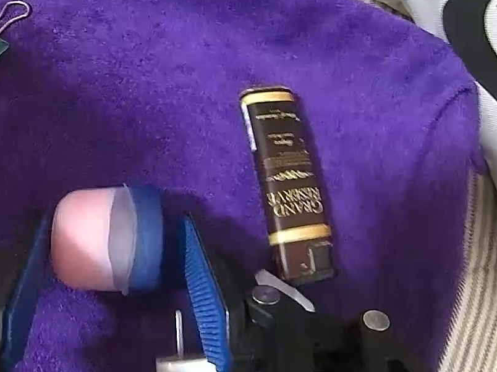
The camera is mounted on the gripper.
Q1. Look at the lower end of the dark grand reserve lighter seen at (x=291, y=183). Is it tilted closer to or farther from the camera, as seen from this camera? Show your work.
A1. Ends: lower (x=308, y=284); upper (x=267, y=83)
Axis, upper to lower (right, down, forward): (0.17, 0.93, -0.34)
Result: Closer.

